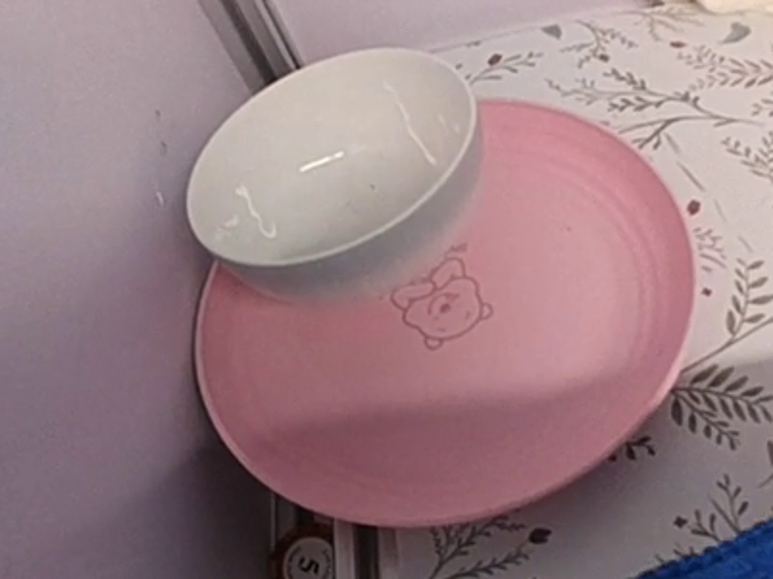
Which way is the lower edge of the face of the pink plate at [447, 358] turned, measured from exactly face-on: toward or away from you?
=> Toward me.
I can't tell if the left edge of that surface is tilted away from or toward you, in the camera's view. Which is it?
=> Away from me.
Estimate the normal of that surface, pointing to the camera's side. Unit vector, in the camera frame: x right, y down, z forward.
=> (-0.30, -0.57, -0.77)
